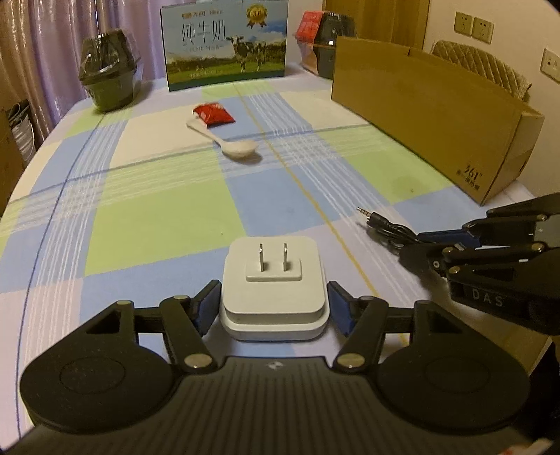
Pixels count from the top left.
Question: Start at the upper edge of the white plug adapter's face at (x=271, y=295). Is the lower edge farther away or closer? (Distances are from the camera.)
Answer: closer

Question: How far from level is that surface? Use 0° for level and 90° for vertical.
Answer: 2°

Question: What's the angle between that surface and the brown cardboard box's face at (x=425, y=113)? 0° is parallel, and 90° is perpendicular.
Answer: 89°

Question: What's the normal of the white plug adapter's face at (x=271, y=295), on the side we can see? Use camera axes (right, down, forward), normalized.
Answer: x=0.01, y=-0.68, z=-0.73

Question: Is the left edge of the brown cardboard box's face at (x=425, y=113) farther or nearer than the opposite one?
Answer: farther

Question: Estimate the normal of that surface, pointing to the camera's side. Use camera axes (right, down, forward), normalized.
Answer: x=-0.90, y=0.33, z=-0.29

